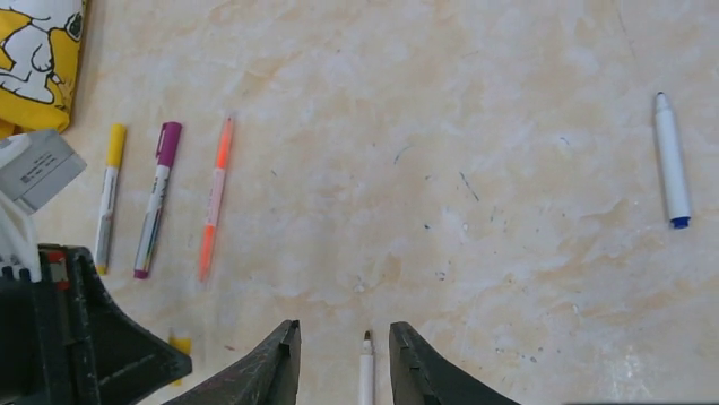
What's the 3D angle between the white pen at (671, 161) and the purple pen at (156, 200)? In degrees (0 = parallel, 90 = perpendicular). 9 degrees
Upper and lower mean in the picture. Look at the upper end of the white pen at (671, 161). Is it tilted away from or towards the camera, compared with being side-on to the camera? Away
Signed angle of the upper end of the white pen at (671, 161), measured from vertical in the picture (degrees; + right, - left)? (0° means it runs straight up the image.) -9
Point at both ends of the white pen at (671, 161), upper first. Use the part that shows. (660, 92) and (681, 228)
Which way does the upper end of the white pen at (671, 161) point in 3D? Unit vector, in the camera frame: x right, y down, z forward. x=0.01, y=-0.93, z=0.36
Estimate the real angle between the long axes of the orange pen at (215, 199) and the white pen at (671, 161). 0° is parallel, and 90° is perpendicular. 8 degrees
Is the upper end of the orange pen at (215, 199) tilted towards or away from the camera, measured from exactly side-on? Away
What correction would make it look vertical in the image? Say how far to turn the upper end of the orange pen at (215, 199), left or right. Turn it 9 degrees left
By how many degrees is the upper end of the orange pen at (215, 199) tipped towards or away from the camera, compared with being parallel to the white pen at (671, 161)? 6 degrees towards
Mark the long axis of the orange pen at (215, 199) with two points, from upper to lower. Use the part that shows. (229, 114) and (202, 281)
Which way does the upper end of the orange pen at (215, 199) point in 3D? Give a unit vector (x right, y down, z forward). x=0.11, y=-0.95, z=0.29
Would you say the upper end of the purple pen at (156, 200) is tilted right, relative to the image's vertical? Yes
